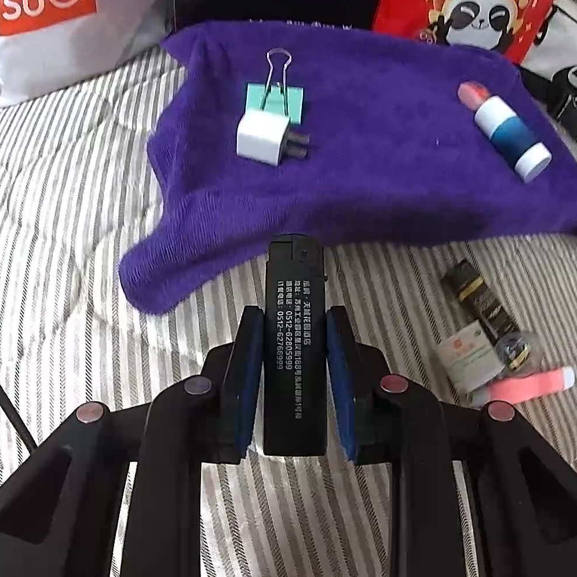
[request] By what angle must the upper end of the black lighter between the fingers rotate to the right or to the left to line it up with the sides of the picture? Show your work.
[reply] Ends: upper 296,234; lower 293,456
Result: turn it left by 1 degree
